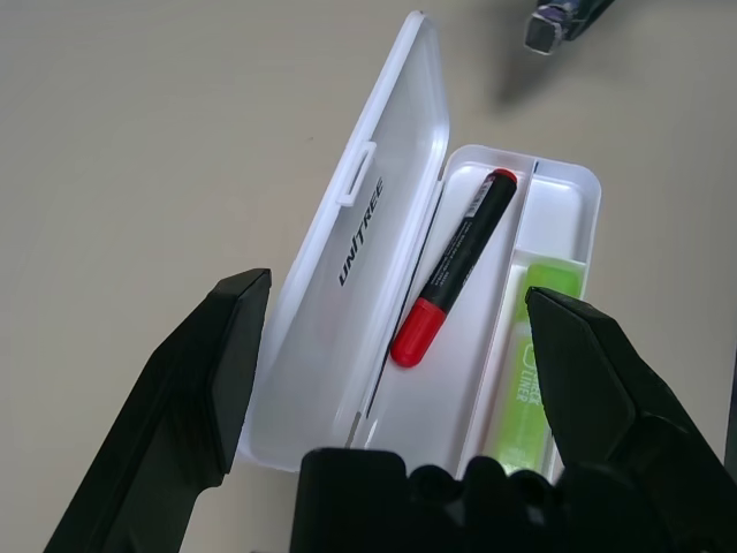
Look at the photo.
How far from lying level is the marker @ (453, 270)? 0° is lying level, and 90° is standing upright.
0°.
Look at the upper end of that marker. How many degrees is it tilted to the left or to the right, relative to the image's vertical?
To the right by 29°.
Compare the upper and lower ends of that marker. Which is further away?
The upper end.
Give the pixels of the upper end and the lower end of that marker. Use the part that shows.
(508, 170) and (399, 366)
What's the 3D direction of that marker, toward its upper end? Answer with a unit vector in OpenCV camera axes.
(0.50, -0.80, 0.32)
